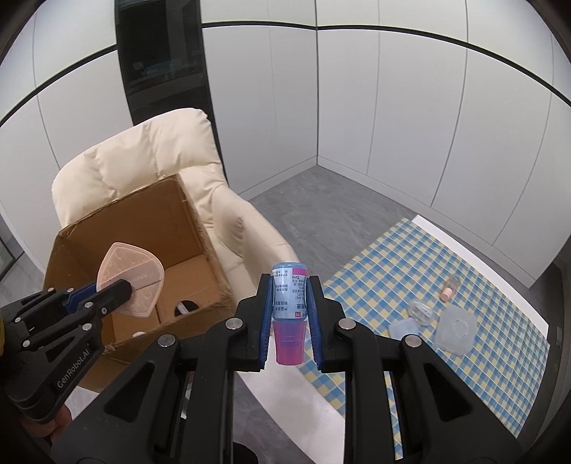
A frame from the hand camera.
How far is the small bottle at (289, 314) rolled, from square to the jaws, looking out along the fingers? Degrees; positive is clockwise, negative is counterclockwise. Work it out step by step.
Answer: Ends: upper (289, 262); lower (289, 365)
Axis, lower to upper (right, down, forward): x=0.00, y=-0.99, z=0.16
Fingers: x=0.00, y=-0.29, z=0.96
Result: 0
